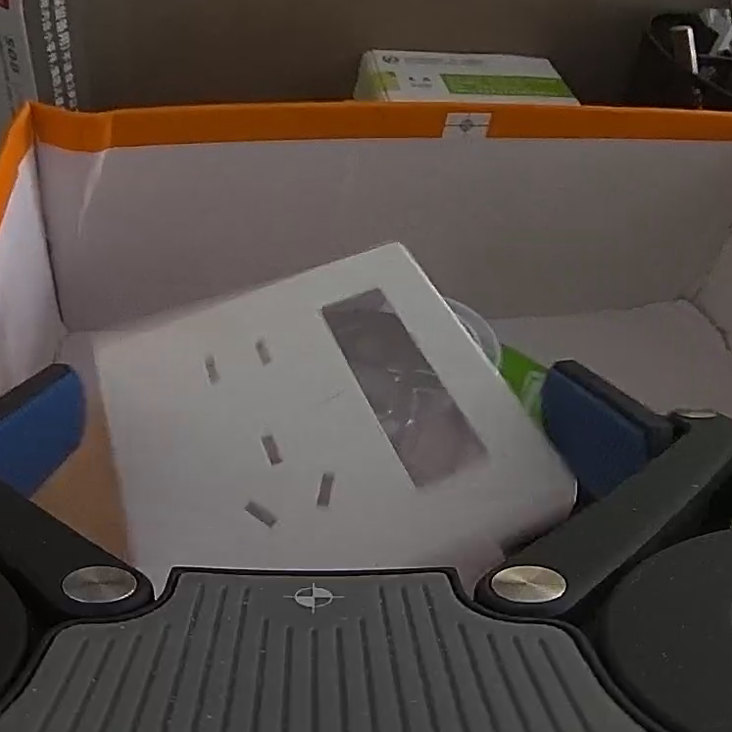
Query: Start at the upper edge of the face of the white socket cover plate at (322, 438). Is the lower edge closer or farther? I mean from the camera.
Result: Closer
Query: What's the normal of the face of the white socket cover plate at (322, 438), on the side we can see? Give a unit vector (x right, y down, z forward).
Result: (0.02, -0.55, -0.84)
